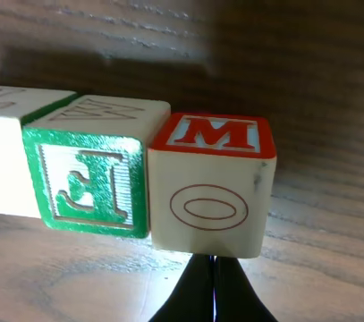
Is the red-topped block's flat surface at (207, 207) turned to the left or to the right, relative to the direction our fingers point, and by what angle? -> 3 deg left
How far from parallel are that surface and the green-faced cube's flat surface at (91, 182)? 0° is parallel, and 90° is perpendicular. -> 2 deg
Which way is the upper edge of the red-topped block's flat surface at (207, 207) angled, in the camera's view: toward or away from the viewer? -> toward
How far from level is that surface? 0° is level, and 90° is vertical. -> 4 deg
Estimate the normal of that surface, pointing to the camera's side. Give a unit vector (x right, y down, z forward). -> x=-0.14, y=0.41, z=-0.90
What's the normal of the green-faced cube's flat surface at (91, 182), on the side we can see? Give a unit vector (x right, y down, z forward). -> x=-0.17, y=0.39, z=-0.90
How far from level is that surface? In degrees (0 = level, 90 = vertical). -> 3 deg
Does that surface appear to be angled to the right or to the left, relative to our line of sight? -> left
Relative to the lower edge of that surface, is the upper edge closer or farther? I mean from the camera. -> closer
